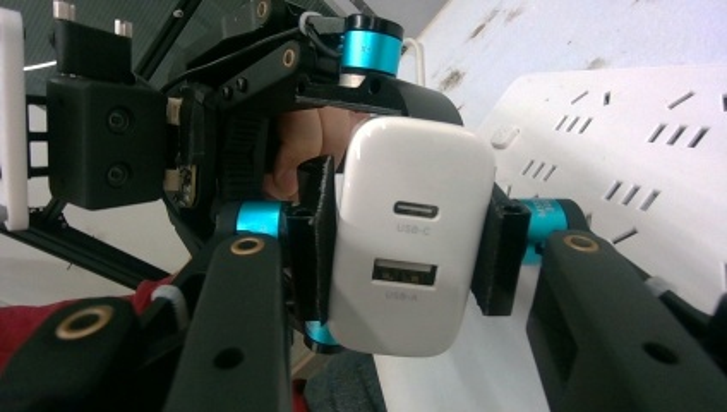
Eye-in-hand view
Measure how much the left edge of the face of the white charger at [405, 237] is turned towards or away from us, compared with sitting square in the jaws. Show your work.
Normal (right, down, forward): (0.04, 0.21, -0.98)
Line between the fingertips: (1.00, 0.01, 0.01)
Result: towards by 2°

